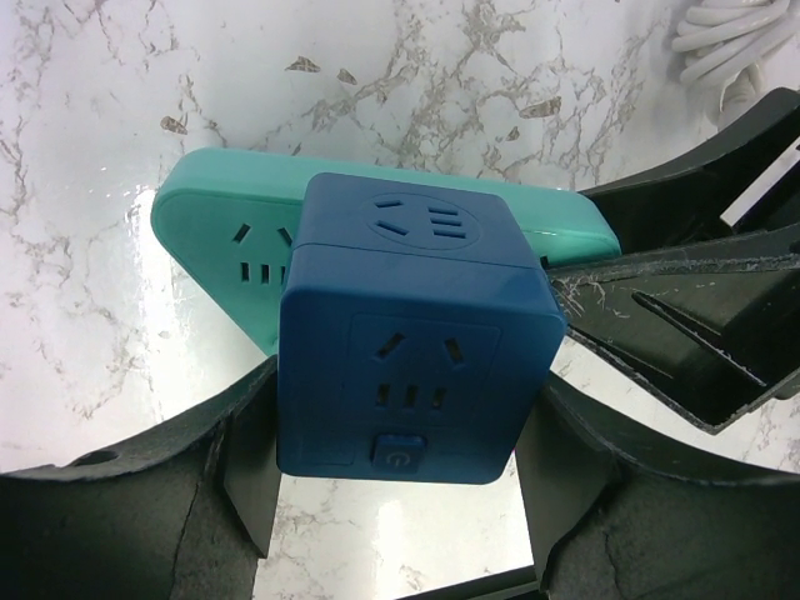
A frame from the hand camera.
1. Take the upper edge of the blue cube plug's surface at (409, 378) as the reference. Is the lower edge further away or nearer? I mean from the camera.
Further away
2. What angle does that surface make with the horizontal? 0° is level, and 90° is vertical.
24 degrees
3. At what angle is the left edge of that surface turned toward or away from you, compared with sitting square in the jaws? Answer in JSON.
{"direction": "toward", "degrees": 4}
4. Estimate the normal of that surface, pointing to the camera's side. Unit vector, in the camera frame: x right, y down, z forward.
[0.05, 0.54, -0.84]
